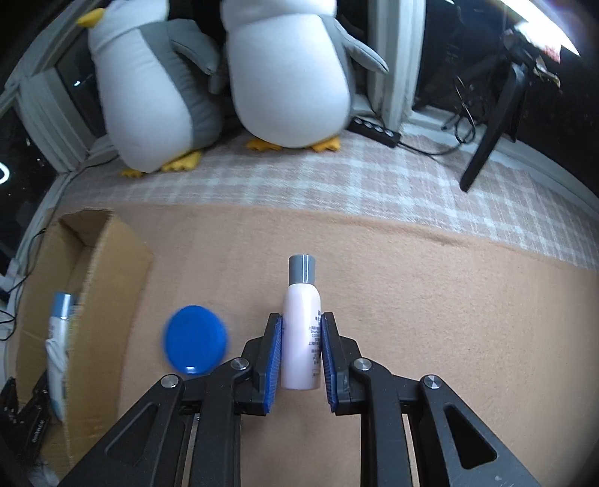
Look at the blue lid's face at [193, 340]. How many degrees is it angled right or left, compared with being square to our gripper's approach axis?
6 deg left
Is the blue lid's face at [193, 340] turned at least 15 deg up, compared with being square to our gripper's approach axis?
Yes
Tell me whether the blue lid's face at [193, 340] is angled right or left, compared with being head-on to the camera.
Left
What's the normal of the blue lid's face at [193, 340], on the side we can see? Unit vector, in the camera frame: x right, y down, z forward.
[-0.07, -0.48, -0.88]
